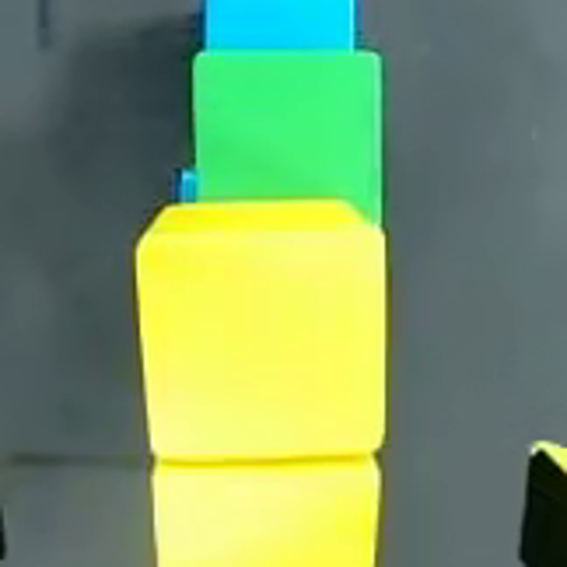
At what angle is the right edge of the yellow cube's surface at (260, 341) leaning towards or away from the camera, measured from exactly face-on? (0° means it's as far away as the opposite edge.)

2 deg away.

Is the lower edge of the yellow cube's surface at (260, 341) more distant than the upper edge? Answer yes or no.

Yes.

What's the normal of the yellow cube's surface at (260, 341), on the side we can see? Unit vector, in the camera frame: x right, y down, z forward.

(0.07, 0.21, -0.98)

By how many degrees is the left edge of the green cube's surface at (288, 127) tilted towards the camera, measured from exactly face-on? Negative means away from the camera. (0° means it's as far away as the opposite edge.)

5

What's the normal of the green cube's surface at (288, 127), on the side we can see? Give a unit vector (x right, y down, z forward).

(0.07, 0.20, -0.98)

